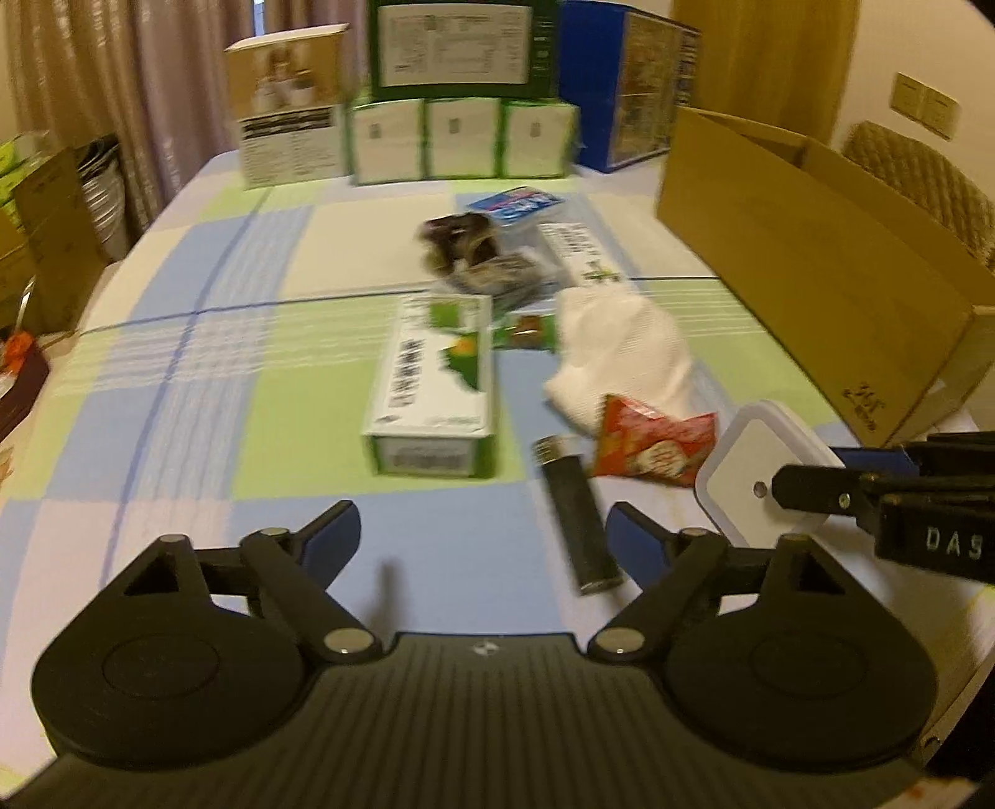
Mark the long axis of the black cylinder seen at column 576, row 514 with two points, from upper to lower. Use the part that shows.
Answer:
column 549, row 435 and column 602, row 592
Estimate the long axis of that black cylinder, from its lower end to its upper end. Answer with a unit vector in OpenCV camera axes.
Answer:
x=-0.21, y=-0.73, z=0.65
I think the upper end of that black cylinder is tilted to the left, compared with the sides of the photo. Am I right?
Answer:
Yes
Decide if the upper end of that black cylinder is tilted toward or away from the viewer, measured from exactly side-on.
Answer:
Away from the viewer
